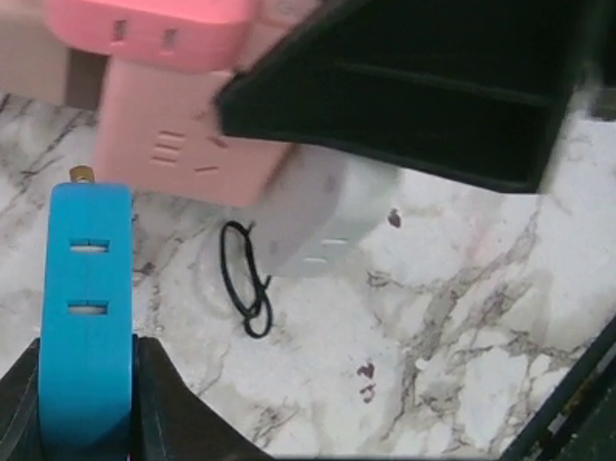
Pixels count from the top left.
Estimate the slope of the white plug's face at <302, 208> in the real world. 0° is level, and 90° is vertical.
87 deg
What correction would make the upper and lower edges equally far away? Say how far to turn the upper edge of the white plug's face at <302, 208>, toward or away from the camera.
turn it toward the camera by 3 deg
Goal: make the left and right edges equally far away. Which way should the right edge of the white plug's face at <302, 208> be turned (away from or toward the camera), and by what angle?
turn it away from the camera by 61 deg
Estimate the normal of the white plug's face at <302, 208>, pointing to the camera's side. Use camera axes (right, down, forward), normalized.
[-0.87, -0.01, -0.49]
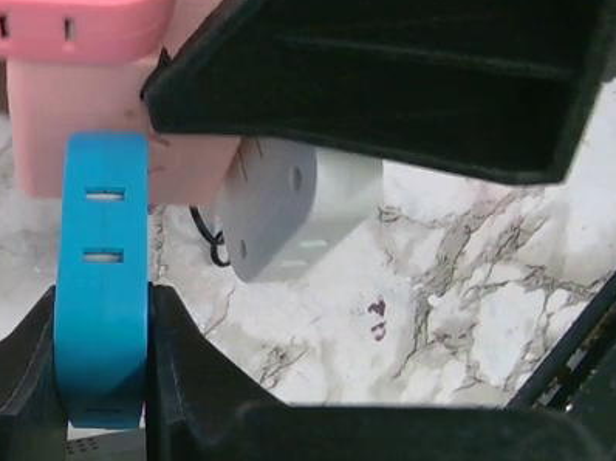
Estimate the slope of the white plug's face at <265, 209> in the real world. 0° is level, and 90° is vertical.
90 deg
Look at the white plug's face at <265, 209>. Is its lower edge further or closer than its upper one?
further
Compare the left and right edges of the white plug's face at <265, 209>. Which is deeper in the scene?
the left edge
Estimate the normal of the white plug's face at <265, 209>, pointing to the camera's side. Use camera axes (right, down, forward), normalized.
[-0.84, 0.14, -0.52]
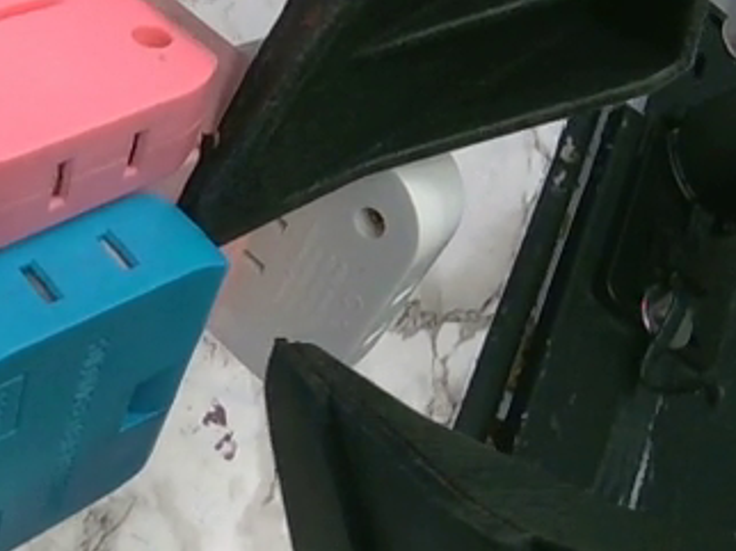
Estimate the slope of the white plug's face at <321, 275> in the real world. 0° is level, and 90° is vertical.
79 deg
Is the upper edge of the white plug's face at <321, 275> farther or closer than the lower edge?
closer
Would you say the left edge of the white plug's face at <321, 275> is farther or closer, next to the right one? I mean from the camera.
farther
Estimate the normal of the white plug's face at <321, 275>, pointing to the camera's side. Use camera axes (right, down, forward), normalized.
[-0.48, 0.45, -0.75]
